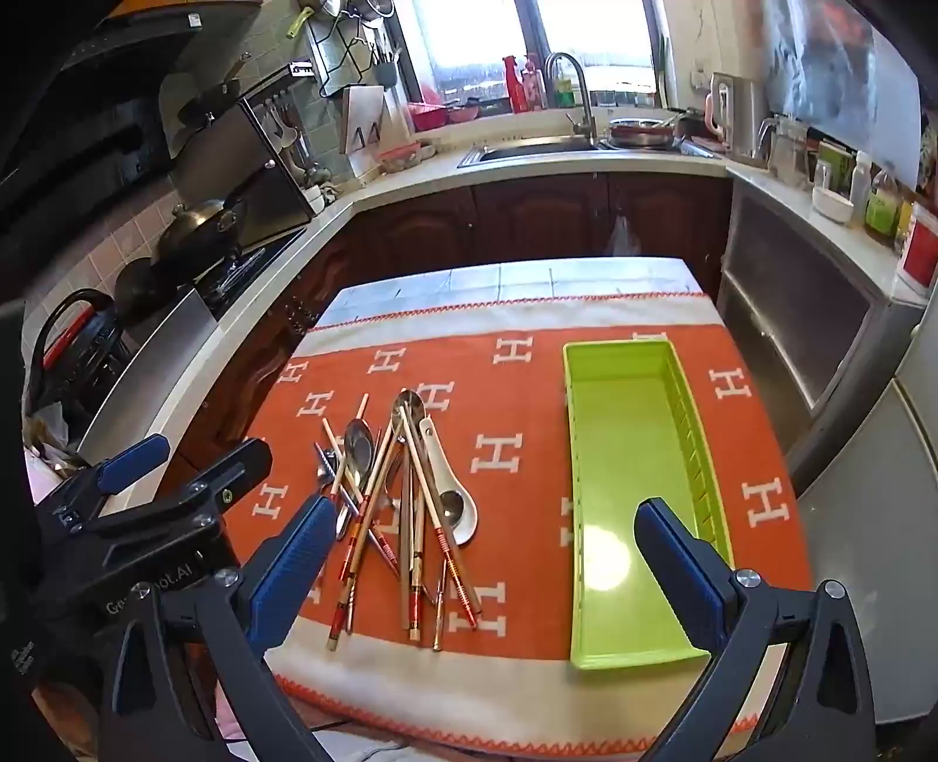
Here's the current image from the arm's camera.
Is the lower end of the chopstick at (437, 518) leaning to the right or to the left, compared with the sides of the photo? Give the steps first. Ends: lower (479, 626); upper (401, 407)
Result: to the right
